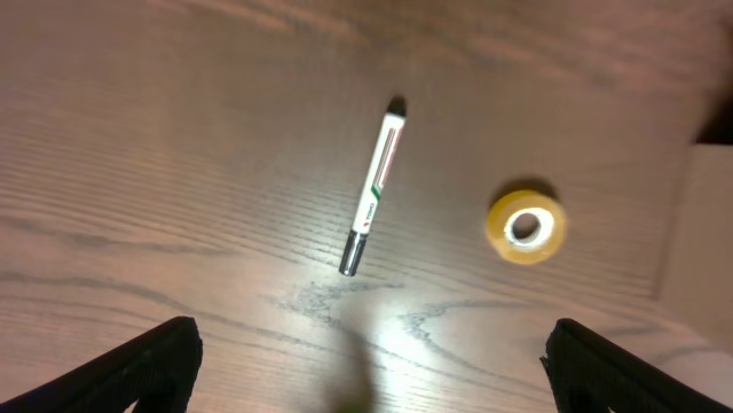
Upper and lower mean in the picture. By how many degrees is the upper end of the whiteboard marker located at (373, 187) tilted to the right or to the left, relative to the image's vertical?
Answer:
Right by 17°
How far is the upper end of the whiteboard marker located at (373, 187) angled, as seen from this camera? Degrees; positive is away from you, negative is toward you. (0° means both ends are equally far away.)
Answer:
-9
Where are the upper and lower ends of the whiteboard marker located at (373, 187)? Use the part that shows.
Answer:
(401, 97) and (346, 275)
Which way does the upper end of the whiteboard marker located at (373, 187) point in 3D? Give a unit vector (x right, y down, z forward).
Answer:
(0.29, -0.93, -0.21)
